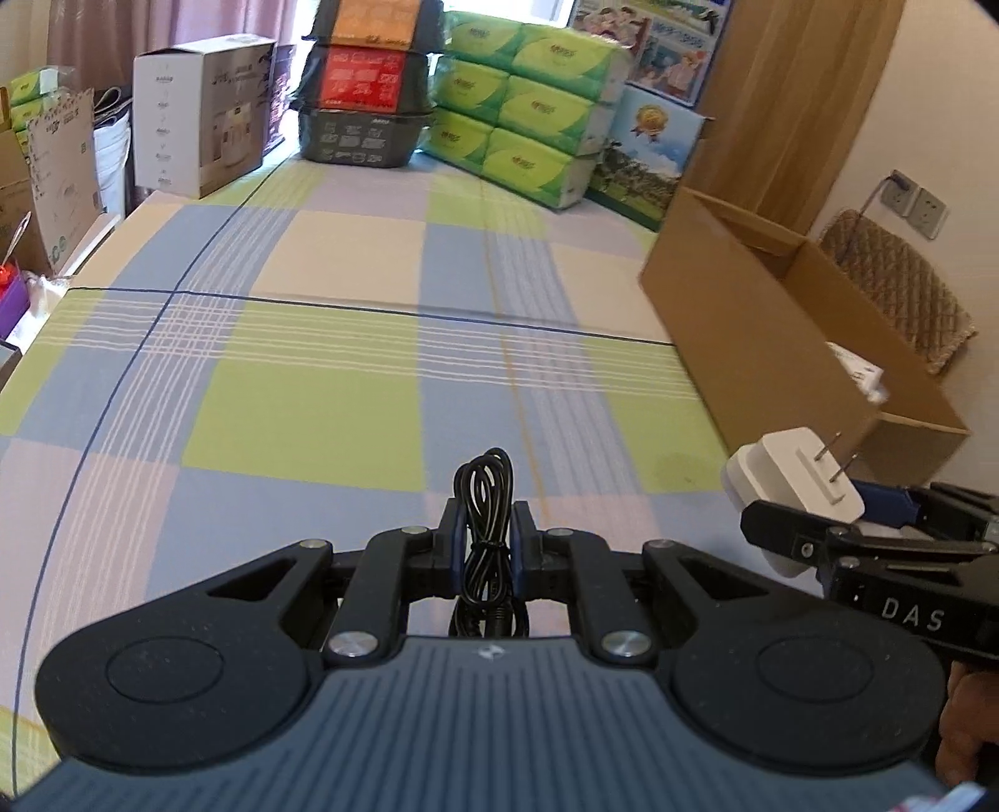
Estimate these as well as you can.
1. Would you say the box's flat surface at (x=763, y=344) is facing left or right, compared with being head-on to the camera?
left
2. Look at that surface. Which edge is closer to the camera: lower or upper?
lower
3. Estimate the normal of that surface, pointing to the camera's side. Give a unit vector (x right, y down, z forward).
(-0.97, -0.07, -0.22)
